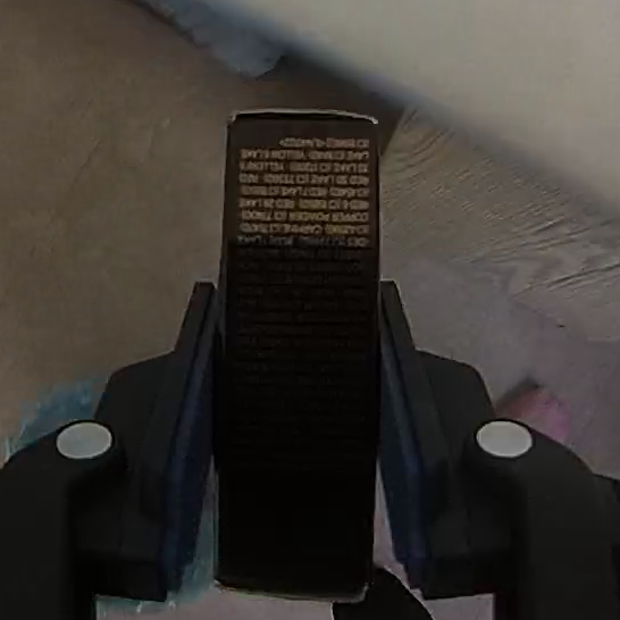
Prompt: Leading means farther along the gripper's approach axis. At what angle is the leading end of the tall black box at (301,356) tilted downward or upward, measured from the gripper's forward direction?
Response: upward by 59 degrees

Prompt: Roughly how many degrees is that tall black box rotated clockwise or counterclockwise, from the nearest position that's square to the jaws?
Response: clockwise by 2 degrees

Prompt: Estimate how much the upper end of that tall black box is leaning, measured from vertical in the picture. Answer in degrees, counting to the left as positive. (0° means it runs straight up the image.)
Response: -2

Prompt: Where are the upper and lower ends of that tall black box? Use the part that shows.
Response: (310,110) and (291,599)

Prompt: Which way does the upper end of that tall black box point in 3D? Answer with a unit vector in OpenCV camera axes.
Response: [0.03, -1.00, 0.05]

